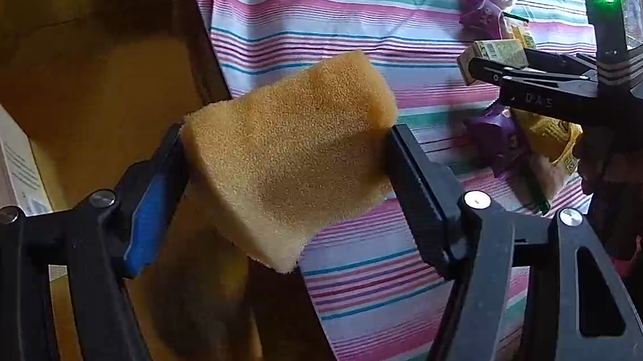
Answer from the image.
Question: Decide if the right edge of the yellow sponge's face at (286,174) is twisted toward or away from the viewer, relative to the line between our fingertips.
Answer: Away from the viewer.

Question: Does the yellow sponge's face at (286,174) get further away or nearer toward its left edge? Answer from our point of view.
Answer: Nearer.

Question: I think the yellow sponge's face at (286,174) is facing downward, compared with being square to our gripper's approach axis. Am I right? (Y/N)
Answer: N

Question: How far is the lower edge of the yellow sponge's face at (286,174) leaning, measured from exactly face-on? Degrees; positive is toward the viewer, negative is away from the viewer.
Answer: -3

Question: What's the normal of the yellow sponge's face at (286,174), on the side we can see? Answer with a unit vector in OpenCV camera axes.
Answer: (0.41, 0.07, -0.91)

